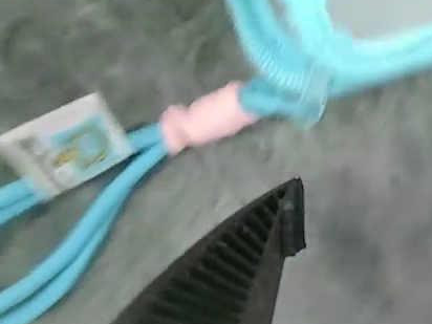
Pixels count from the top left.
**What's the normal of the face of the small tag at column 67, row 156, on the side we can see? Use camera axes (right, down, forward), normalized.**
[0.10, 0.30, -0.95]

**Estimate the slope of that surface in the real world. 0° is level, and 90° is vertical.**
13°

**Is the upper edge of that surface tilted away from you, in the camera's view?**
Nope

